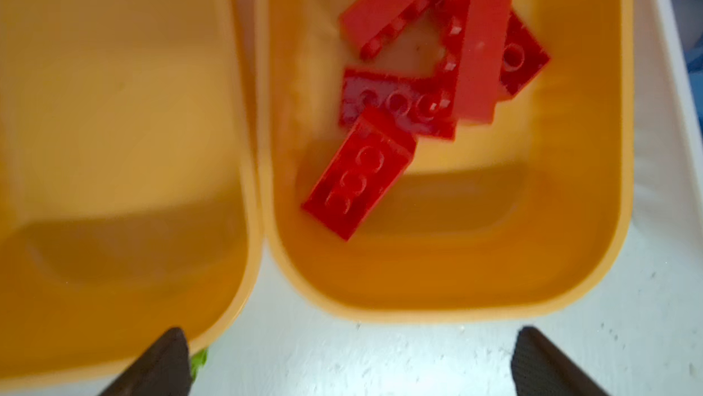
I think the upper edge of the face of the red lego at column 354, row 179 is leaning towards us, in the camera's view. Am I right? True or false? true
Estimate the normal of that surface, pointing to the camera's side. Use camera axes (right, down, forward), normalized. (-0.19, 0.52, -0.83)
